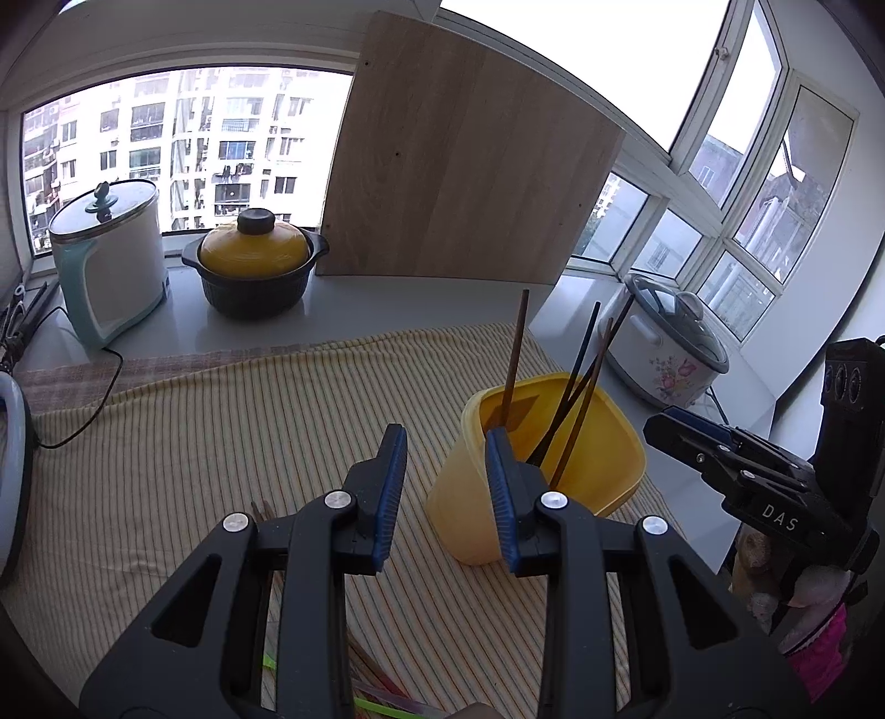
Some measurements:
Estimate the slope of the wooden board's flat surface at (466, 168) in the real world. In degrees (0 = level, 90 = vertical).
86 degrees
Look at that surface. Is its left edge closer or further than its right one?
Closer
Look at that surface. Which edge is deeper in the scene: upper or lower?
Lower
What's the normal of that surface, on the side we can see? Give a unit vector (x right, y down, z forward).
[0.43, 0.67, -0.60]
